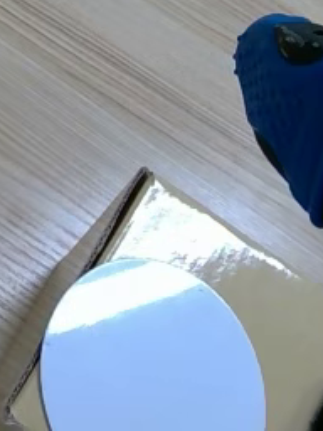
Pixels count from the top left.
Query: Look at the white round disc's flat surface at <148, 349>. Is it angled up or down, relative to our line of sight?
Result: Up.
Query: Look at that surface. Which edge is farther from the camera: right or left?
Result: Right.
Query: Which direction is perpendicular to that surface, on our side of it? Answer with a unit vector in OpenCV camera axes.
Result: [0.36, -0.36, -0.86]
